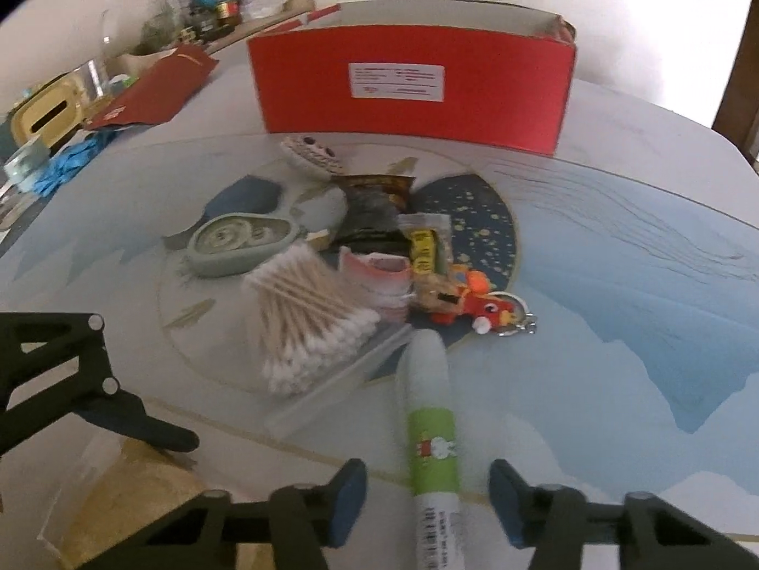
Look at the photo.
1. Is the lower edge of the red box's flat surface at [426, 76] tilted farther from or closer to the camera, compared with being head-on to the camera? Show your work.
Normal (right, down, forward): (-0.29, 0.75, -0.60)
Result: farther
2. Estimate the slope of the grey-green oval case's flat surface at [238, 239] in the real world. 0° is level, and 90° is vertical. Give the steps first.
Normal (right, down, forward): (-0.07, -0.67, -0.74)
Up: (-0.09, -0.68, -0.73)
Result: 2°
